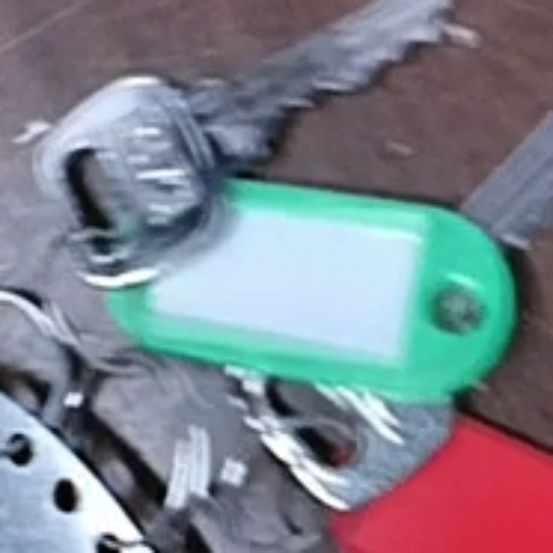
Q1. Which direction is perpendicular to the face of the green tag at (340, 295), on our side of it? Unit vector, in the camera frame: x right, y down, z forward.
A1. [-0.25, -0.17, -0.95]

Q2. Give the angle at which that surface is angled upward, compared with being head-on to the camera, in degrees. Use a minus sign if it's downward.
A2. 9

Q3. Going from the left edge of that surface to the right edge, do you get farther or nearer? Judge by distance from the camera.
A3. Nearer

